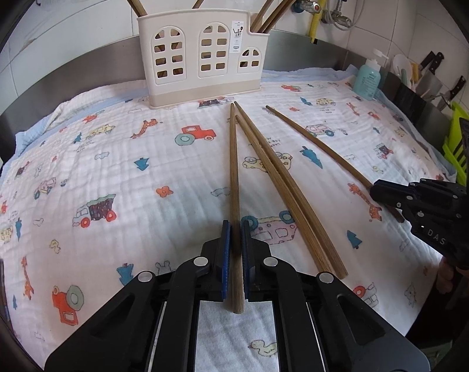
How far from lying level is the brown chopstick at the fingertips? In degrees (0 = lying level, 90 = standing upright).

1 degree

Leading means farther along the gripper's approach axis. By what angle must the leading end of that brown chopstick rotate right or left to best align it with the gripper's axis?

turn it 2 degrees right

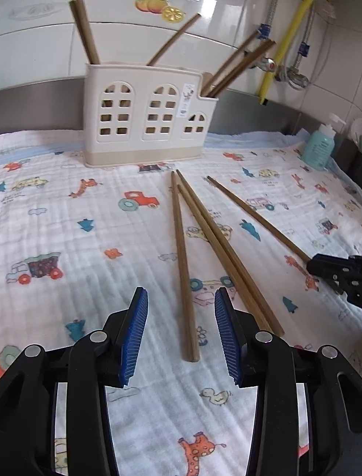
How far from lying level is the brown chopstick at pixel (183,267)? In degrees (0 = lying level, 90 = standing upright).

1 degree

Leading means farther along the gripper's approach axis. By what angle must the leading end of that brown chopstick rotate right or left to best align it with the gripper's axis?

turn it 6 degrees right

